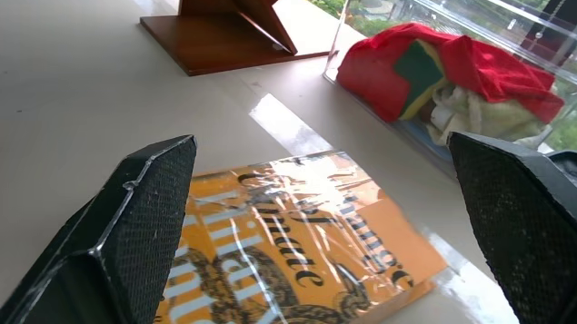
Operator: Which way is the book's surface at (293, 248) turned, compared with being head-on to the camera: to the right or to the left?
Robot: Right.
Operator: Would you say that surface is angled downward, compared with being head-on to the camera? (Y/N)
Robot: N
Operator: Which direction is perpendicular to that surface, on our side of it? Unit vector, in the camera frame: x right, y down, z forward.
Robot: (0.26, -0.73, -0.63)
